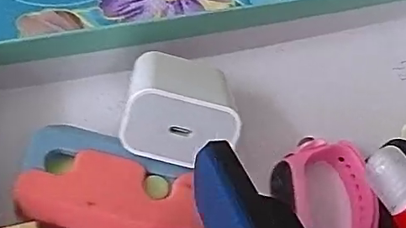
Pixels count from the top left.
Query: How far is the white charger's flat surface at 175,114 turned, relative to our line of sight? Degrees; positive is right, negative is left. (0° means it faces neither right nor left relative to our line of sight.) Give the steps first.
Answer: Normal (right, down, forward): x=0.08, y=0.42, z=-0.90
Result: 2
